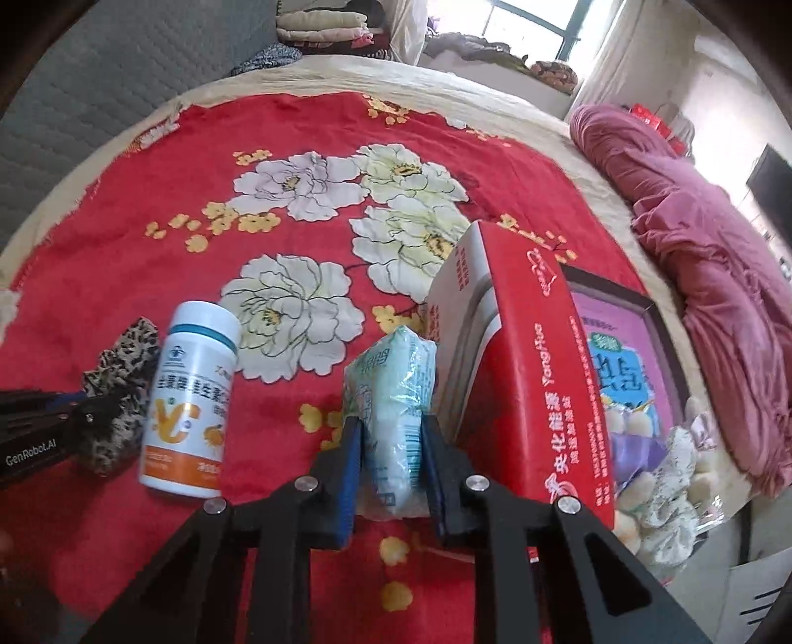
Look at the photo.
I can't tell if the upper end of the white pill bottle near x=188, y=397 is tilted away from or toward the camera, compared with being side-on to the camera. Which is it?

away

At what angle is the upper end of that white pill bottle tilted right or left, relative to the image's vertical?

10° right

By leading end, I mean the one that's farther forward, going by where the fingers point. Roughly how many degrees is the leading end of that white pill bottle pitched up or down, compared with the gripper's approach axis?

47° up

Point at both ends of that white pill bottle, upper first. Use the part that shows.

x=211, y=302 and x=179, y=494

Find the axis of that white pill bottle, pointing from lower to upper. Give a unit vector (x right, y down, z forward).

[-0.06, -0.84, 0.54]

